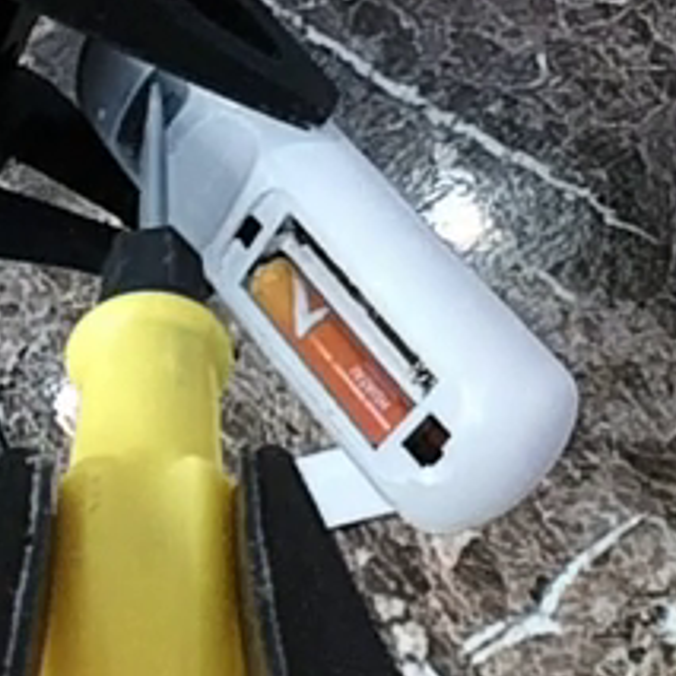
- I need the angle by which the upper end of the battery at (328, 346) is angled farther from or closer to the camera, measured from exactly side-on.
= 15 deg farther from the camera
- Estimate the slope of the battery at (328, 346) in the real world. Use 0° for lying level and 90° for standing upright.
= 9 deg
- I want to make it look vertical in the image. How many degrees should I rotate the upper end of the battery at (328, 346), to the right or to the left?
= turn it 39 deg to the right
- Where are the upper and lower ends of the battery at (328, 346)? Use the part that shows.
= (261, 262) and (396, 430)
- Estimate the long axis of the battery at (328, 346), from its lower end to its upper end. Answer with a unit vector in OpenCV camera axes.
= [-0.61, -0.75, 0.26]
